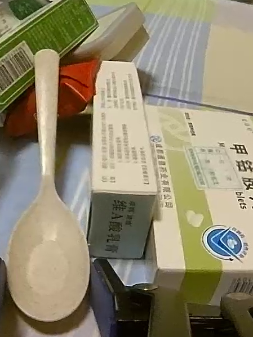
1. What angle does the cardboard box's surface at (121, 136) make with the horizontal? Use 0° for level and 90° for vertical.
2°
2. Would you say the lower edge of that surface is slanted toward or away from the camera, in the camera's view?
toward
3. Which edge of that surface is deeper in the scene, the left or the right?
right
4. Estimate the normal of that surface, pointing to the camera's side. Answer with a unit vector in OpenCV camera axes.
(0.11, -0.79, -0.60)
